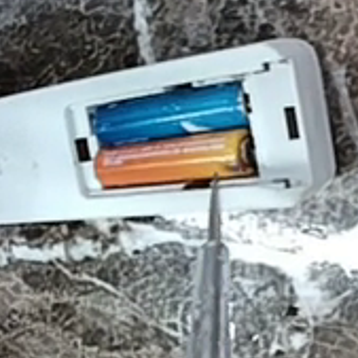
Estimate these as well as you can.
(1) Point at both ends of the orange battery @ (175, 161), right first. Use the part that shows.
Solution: (254, 153) and (95, 169)
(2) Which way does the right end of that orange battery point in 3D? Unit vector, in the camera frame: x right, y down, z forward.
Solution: [0.83, -0.07, -0.55]
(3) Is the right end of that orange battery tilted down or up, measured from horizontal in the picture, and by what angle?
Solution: Up by 6 degrees.
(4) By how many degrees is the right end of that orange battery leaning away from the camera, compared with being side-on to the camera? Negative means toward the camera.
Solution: -34
